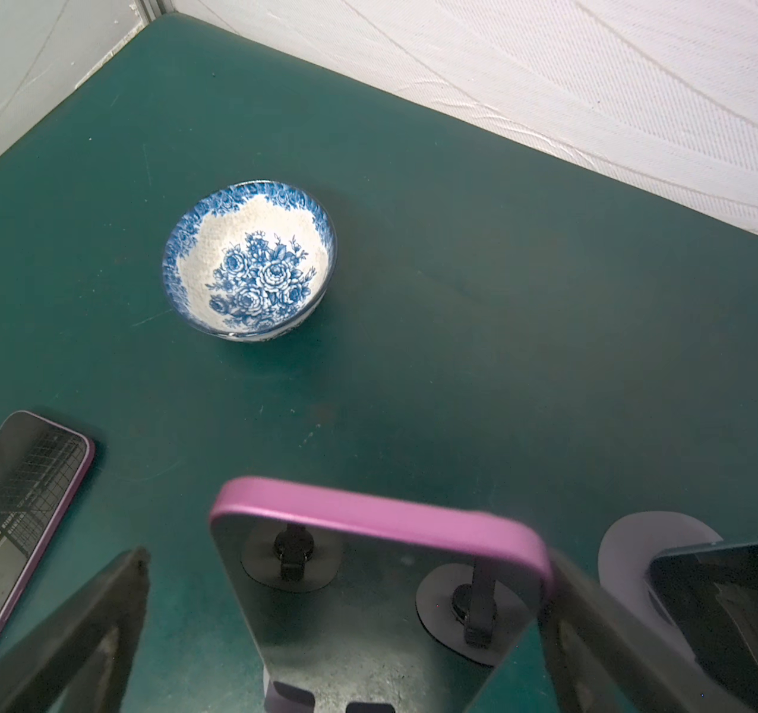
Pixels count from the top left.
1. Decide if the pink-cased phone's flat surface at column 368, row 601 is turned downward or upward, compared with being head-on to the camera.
Downward.
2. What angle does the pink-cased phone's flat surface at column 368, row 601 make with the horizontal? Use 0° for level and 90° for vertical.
63°.
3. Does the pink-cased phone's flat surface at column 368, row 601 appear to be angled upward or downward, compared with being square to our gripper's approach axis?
Downward.
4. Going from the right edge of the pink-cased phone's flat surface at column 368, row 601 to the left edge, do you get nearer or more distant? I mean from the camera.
More distant.
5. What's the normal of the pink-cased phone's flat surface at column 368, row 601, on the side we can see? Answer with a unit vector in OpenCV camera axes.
x=-0.10, y=0.64, z=-0.76
